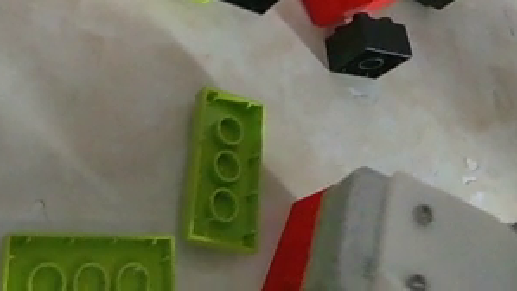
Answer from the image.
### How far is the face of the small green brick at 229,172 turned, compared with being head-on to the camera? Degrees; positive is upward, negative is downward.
18

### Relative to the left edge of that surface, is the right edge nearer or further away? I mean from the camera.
Further away.

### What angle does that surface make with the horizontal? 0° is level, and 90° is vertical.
2°.

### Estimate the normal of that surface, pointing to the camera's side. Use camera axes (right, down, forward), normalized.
x=0.49, y=-0.30, z=-0.82

